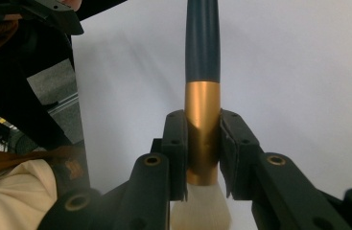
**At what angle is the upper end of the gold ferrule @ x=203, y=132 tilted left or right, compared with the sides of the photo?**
left by 2 deg

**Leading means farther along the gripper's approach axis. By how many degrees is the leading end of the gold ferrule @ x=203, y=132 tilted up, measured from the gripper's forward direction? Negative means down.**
75

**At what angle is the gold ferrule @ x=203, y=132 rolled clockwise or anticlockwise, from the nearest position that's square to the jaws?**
anticlockwise by 3 deg

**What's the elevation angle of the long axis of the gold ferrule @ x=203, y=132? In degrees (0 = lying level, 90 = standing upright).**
36 deg

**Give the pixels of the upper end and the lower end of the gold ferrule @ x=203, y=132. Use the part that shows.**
x=201, y=81 and x=205, y=185

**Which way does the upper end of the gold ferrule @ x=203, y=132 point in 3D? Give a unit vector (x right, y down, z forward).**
[-0.05, -1.00, -0.05]

